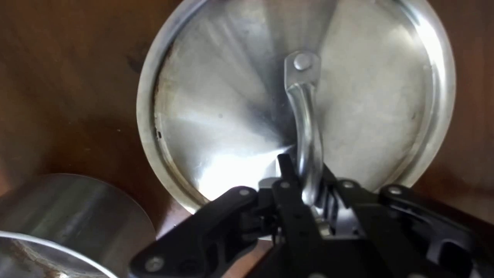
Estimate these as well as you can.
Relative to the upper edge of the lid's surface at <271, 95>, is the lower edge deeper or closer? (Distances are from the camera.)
deeper

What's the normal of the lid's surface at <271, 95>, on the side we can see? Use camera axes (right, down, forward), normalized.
[-0.01, 0.30, -0.95]

